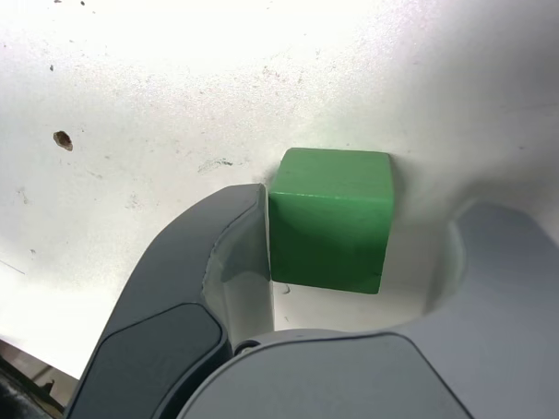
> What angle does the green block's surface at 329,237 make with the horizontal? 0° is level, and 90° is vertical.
5 deg
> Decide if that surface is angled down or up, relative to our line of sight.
down
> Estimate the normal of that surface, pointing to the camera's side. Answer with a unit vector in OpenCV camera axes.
[-0.22, 0.44, -0.87]
